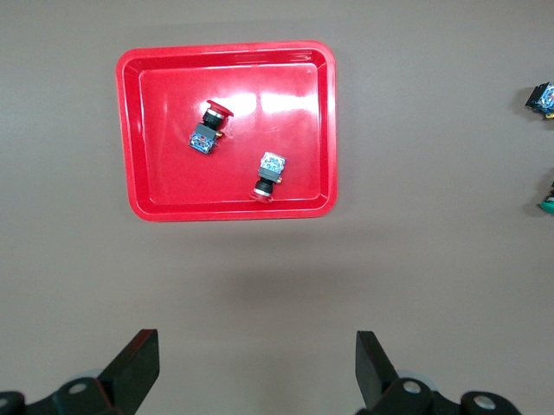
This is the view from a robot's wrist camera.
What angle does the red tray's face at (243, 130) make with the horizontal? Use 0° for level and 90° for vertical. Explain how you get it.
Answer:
Normal (right, down, forward): x=-0.04, y=0.15, z=-0.99
Up: x=-0.04, y=0.15, z=-0.99
Result: 0°
